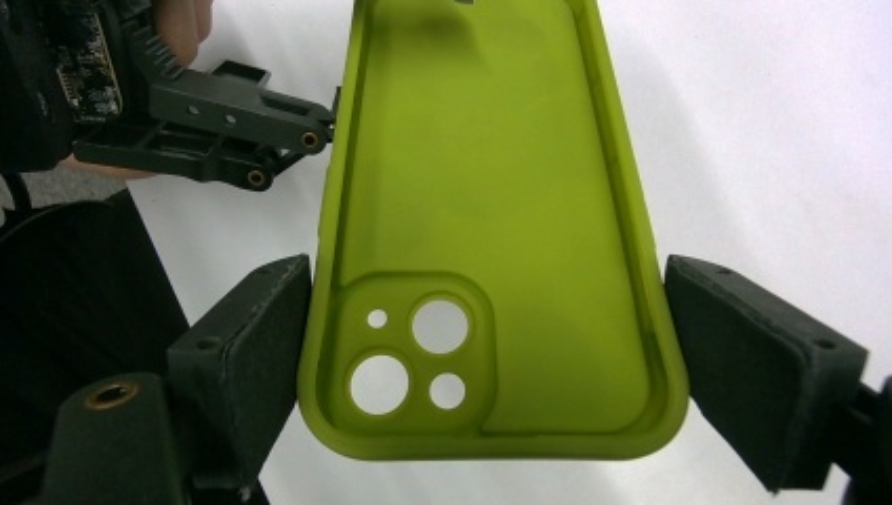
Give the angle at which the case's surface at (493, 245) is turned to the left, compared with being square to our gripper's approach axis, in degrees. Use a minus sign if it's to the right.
-1
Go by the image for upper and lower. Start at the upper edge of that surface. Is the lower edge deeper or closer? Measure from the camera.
closer
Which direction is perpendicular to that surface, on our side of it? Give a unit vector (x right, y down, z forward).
(0.02, -0.42, -0.91)
